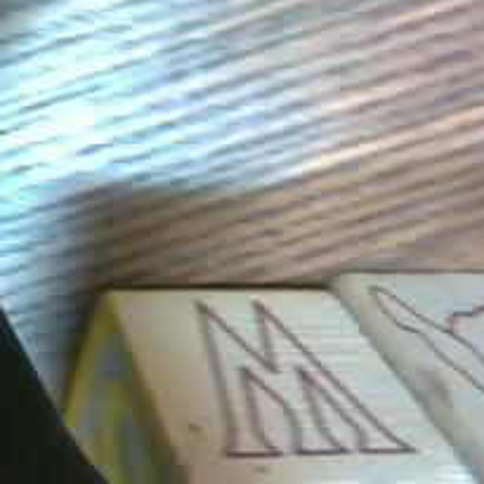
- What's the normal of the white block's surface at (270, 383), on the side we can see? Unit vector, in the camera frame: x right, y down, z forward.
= x=0.29, y=-0.76, z=-0.58
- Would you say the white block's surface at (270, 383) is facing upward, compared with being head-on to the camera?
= yep
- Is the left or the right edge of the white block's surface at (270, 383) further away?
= right
